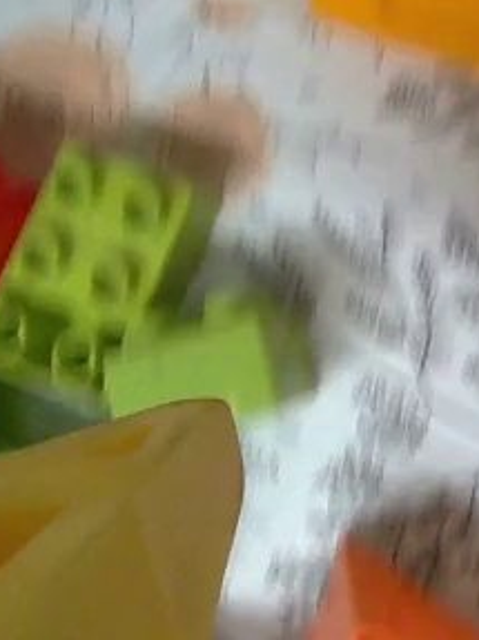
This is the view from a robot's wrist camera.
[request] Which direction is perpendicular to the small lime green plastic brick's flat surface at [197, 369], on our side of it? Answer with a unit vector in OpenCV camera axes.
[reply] (-0.31, -0.02, -0.95)
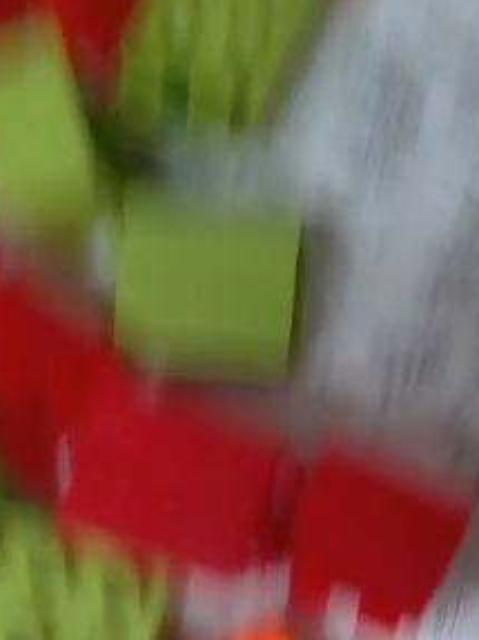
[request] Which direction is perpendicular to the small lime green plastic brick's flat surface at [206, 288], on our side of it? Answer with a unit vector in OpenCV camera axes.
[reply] (-0.20, -0.23, -0.95)
